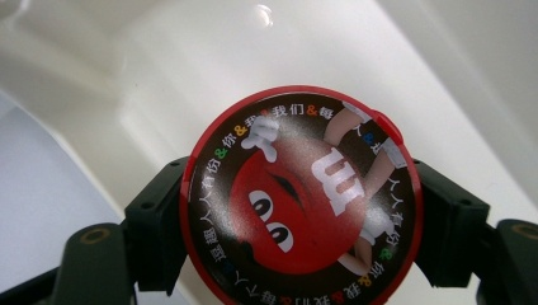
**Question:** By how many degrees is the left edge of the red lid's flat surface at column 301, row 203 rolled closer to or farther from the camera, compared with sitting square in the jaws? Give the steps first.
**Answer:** Normal (right, down, forward): x=-0.04, y=-0.04, z=-1.00
Line between the fingertips: x=1.00, y=0.01, z=0.01
Result: farther from the camera by 3°

